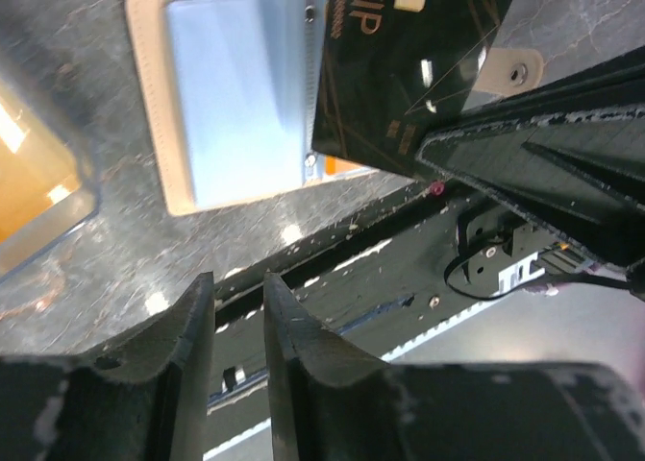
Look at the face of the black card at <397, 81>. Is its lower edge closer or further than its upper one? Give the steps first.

Normal (right, down, forward): (-0.23, 0.67, -0.71)
Result: Further

